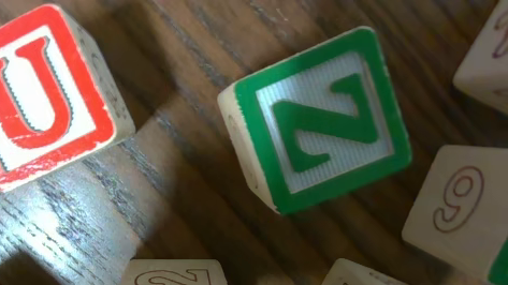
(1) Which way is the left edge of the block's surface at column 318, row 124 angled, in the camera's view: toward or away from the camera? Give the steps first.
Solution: Normal (right, down, forward): x=0.21, y=0.03, z=-0.98
Result: Toward the camera.
